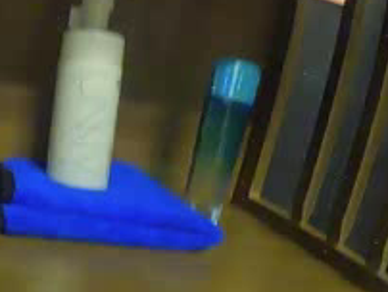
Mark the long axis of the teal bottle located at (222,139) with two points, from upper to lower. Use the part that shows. (240,57) and (200,220)
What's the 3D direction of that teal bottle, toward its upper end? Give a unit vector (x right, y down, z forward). (0.21, -0.95, -0.21)
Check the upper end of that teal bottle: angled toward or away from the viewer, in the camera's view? toward the viewer
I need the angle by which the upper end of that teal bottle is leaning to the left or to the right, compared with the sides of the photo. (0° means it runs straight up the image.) 14 degrees to the right
